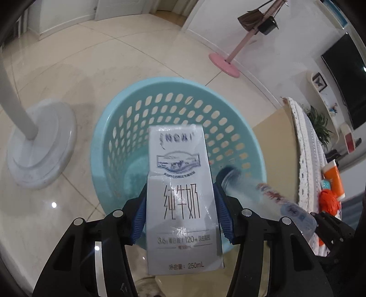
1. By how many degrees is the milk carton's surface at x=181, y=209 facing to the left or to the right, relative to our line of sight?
to the right by 3 degrees
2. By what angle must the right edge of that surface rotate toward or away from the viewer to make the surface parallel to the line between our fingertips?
turn it toward the viewer by 3 degrees
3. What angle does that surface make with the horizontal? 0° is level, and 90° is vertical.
21 degrees
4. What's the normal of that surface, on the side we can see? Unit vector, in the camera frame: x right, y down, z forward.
[0.07, -0.53, -0.85]
